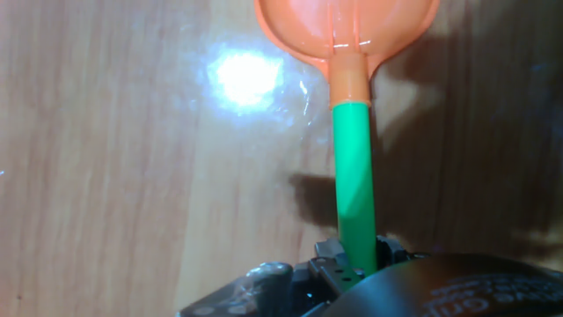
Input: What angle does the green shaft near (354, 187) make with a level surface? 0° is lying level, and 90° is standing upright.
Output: 21 degrees
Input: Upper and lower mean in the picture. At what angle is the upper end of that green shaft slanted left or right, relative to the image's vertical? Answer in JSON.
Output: {"direction": "left", "degrees": 4}
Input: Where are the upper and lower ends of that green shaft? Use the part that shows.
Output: (348, 102) and (361, 276)
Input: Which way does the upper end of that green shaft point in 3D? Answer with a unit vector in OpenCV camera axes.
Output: (-0.04, -0.99, 0.16)
